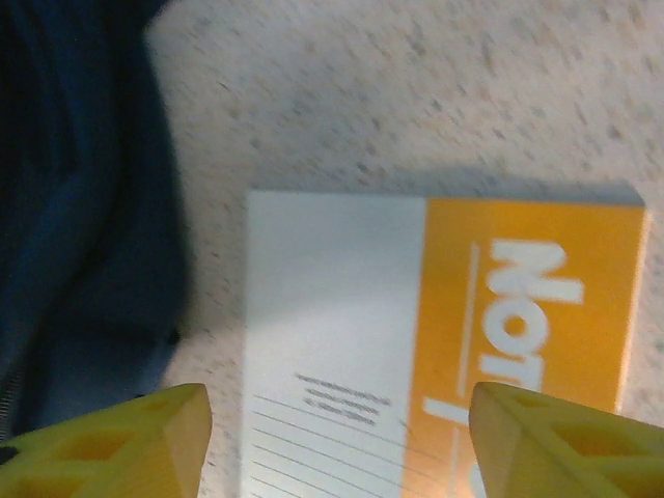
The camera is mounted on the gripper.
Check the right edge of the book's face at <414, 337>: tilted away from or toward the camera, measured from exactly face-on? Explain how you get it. Normal (right, down, forward): x=-0.48, y=0.07, z=-0.87
Result: Toward
